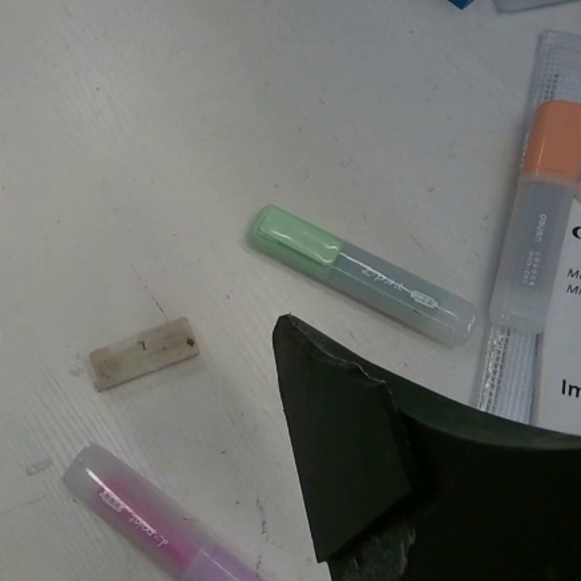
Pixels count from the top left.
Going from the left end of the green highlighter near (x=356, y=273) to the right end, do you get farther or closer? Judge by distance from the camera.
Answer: farther
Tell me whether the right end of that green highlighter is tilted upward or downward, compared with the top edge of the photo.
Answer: down
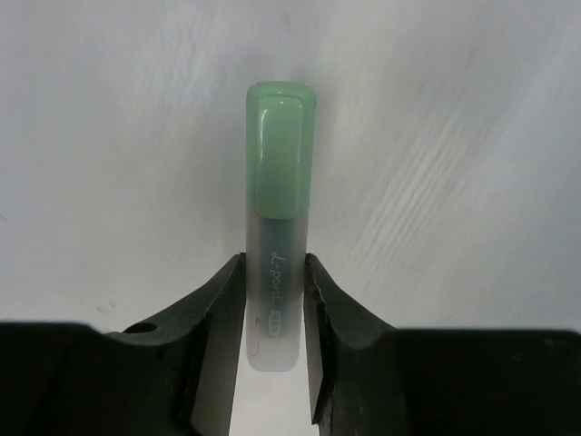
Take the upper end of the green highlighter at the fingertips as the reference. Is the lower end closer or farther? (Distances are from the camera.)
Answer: farther
